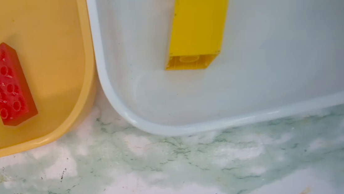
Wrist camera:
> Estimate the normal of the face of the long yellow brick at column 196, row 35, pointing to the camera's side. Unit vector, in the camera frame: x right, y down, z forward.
(0.13, -0.18, -0.98)
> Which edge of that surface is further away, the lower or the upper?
upper
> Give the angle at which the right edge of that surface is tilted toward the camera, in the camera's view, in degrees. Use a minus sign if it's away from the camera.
-11
